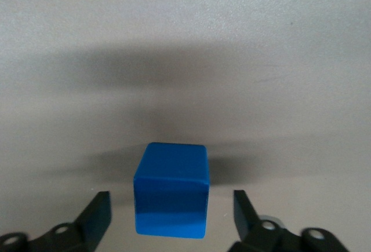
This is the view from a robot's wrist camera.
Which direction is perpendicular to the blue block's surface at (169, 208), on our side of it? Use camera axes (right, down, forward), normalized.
[-0.08, 0.33, -0.94]
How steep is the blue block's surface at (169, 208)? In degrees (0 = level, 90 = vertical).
4 degrees.
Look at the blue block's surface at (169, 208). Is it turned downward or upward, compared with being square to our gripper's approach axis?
Down.
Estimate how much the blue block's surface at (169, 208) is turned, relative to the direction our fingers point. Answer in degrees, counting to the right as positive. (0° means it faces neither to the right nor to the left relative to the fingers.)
-5
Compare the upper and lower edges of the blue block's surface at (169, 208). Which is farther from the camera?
Lower.
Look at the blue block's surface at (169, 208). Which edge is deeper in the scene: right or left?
Left.
